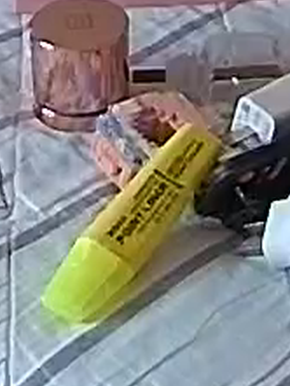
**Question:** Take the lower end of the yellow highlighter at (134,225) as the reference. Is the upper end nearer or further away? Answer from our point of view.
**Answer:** Further away.

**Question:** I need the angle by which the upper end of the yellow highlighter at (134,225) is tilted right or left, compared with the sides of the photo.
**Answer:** 38° right.

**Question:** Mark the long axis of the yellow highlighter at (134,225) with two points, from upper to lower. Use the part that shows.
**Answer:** (205,129) and (58,317)

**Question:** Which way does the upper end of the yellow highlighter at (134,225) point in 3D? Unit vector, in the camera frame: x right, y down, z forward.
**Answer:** x=0.50, y=-0.72, z=0.49

